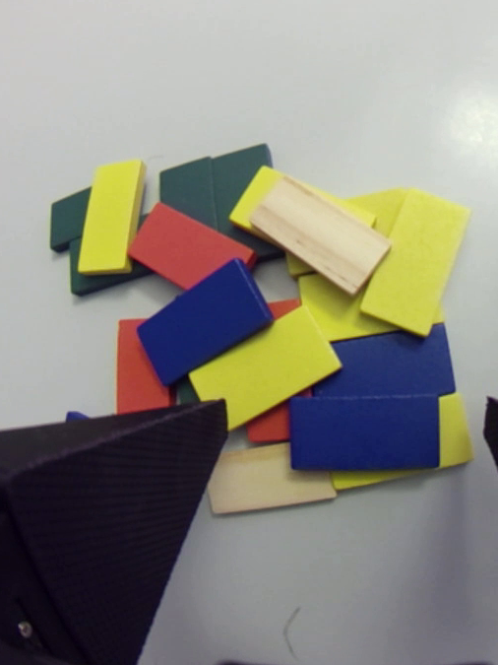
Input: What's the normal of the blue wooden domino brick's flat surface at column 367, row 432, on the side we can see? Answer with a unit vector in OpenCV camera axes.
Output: (-0.25, -0.15, -0.96)
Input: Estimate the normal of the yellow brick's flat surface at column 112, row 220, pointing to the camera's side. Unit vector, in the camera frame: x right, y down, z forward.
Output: (-0.27, -0.12, -0.95)
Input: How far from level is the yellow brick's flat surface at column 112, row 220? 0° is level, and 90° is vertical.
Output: 1 degree
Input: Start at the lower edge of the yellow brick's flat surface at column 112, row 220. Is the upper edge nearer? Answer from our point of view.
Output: no
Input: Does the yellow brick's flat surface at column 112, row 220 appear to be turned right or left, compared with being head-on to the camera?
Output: left
